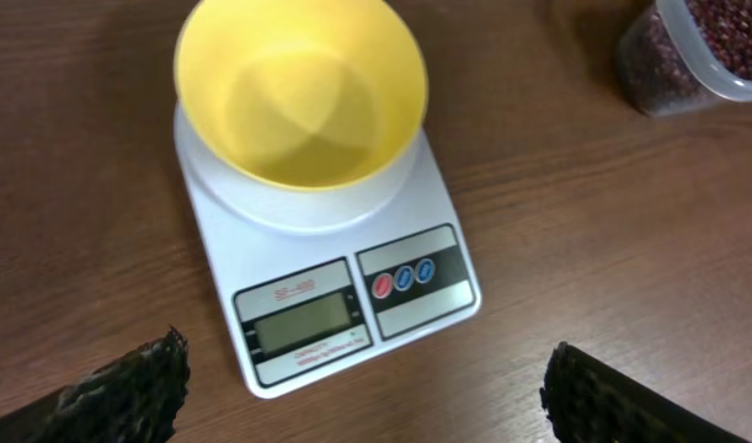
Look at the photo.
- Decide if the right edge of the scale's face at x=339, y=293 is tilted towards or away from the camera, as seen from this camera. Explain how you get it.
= Normal (right, down, forward): x=0.27, y=-0.13, z=-0.95
Result: away
